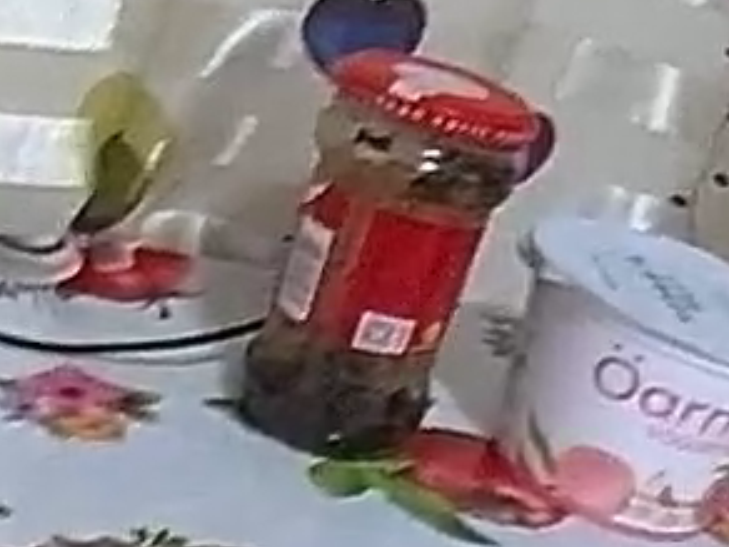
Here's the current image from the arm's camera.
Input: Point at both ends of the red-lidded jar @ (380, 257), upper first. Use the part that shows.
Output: (452, 66) and (312, 451)
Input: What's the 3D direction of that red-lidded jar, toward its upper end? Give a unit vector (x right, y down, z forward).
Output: x=0.30, y=-0.89, z=-0.35
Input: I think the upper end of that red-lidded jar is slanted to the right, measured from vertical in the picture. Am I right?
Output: Yep
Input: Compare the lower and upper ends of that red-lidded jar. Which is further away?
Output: Lower
